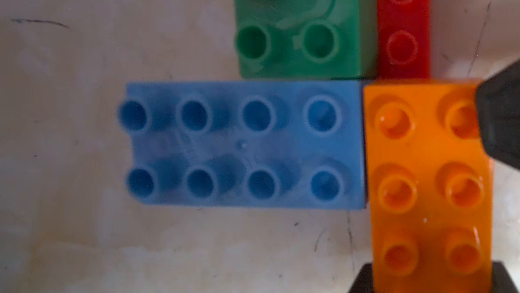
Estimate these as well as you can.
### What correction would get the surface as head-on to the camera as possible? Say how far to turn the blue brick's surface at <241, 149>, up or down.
Turn it up by 17°

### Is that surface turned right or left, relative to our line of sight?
Left

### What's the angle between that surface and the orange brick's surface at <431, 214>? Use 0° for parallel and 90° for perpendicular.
4°

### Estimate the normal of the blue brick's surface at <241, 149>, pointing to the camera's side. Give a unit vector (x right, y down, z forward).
x=-0.52, y=0.24, z=-0.82

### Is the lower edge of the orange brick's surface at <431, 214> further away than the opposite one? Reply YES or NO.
YES

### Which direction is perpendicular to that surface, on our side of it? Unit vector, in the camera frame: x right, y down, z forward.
x=-0.47, y=0.28, z=-0.83

